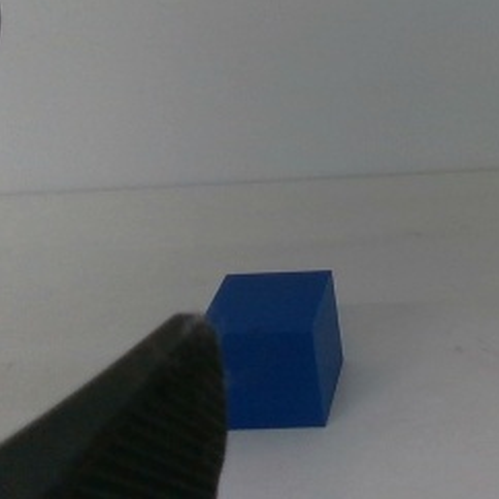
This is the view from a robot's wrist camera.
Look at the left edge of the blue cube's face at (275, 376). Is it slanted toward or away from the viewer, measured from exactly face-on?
Away.
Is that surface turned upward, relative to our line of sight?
No.
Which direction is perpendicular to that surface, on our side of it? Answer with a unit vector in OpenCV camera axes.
[-0.22, 0.50, -0.83]
